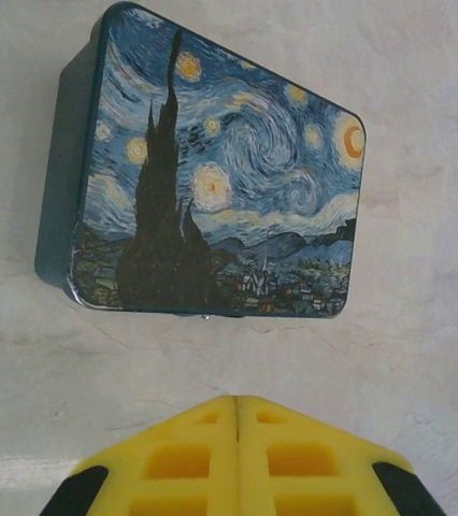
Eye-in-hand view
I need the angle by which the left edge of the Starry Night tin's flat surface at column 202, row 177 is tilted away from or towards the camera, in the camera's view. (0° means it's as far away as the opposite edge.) 33° towards
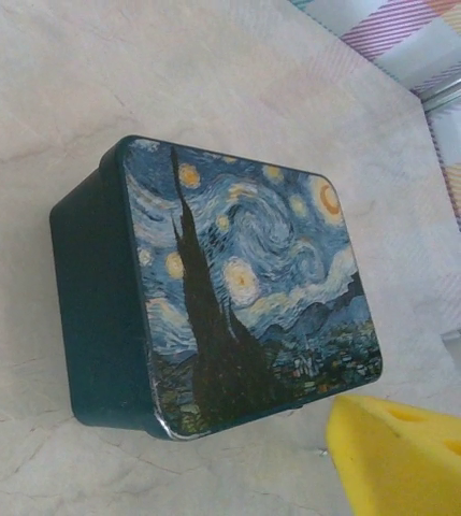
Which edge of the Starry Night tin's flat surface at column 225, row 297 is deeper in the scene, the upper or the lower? Upper
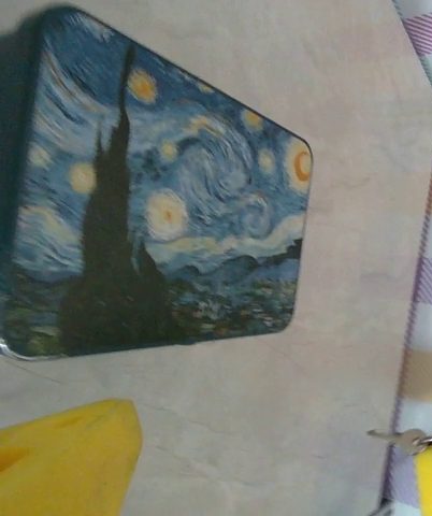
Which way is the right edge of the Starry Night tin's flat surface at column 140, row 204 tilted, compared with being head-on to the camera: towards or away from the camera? Away
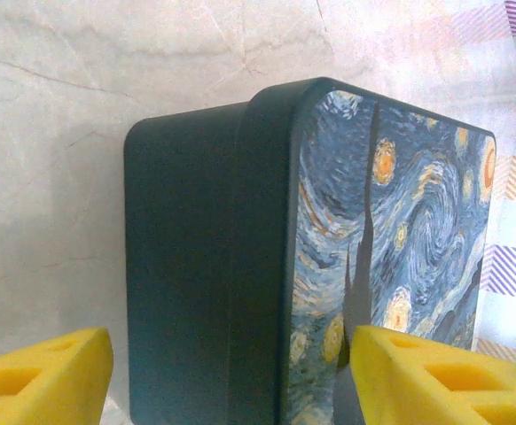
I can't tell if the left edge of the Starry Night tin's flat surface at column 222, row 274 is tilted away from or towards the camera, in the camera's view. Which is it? Away
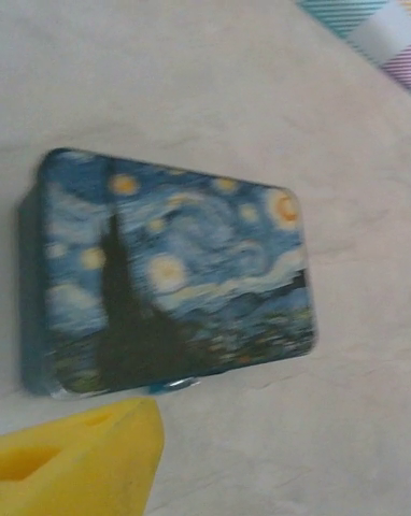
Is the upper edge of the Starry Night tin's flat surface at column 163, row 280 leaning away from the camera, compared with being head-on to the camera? Yes
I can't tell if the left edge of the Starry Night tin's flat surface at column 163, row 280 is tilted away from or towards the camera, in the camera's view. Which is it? Towards
